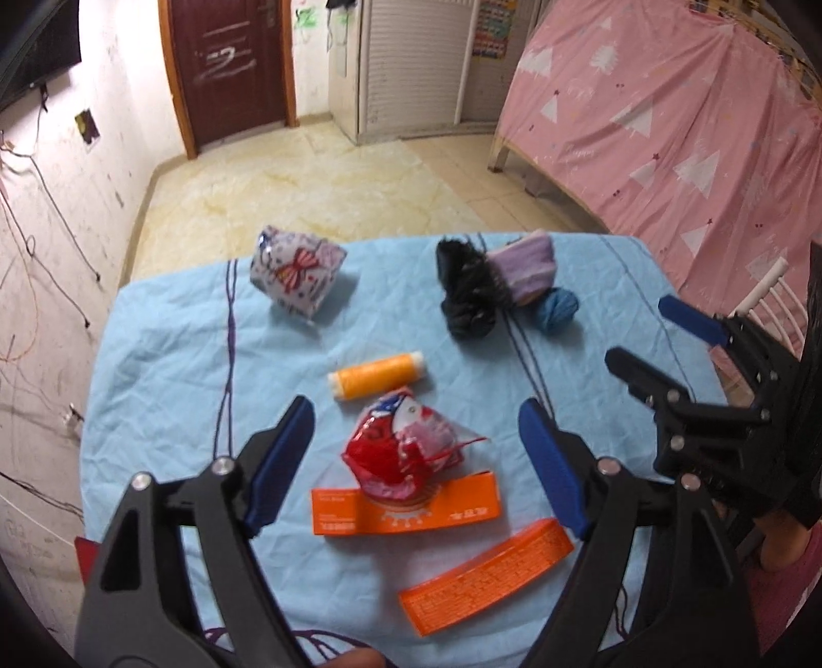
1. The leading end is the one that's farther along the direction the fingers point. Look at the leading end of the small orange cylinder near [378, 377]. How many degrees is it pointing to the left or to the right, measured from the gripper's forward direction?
73° right.
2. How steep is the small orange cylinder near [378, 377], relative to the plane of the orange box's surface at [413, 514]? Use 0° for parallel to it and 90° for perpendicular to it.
1°.
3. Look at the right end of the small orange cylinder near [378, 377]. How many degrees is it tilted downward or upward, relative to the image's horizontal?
15° up.
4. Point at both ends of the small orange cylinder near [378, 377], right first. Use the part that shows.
[425, 364] and [330, 390]
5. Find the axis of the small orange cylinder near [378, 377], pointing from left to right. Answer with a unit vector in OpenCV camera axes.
[0.94, -0.24, 0.23]
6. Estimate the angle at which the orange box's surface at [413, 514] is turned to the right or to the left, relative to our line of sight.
6° right.
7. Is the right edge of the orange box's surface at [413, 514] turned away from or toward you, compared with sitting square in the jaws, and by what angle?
5° away.
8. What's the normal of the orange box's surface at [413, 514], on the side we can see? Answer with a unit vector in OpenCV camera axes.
[0.09, -0.52, -0.85]
